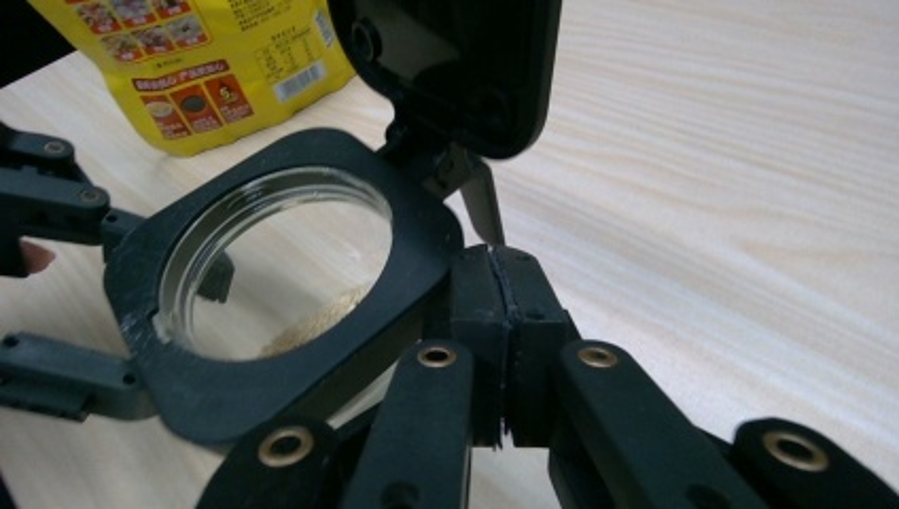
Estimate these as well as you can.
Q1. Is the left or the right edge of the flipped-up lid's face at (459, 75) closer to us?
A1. The right edge

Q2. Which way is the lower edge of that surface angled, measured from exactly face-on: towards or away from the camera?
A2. Away

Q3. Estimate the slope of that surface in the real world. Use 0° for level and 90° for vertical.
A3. 84°

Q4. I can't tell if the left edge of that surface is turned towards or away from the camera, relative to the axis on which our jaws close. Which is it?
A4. Away

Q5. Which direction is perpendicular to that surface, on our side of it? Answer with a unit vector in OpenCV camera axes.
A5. [-0.68, 0.57, -0.46]

